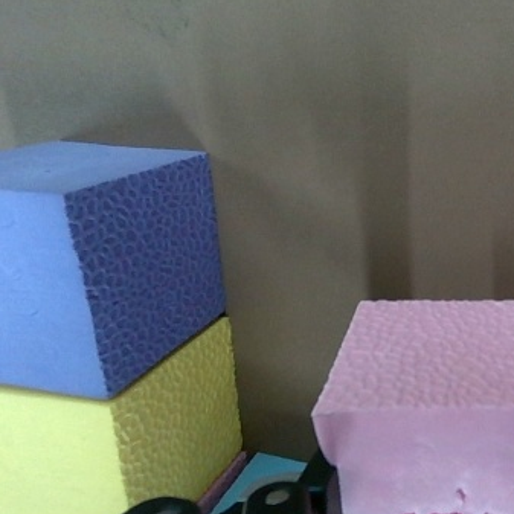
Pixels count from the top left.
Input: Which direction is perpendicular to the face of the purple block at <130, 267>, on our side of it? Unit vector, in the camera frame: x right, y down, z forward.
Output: x=0.87, y=0.08, z=-0.49
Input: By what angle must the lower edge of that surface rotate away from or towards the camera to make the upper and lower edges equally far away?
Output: Turn it towards the camera by 8 degrees.
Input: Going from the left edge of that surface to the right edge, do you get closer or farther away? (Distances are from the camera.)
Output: Farther away.
